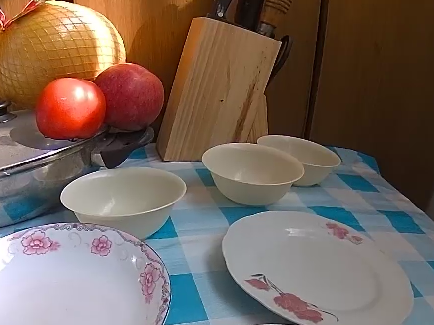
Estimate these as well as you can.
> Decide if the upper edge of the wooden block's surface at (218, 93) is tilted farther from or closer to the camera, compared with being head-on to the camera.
closer to the camera
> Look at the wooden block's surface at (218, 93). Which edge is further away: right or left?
the right edge
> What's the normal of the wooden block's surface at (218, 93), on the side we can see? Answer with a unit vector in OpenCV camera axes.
(0.25, 0.35, -0.90)
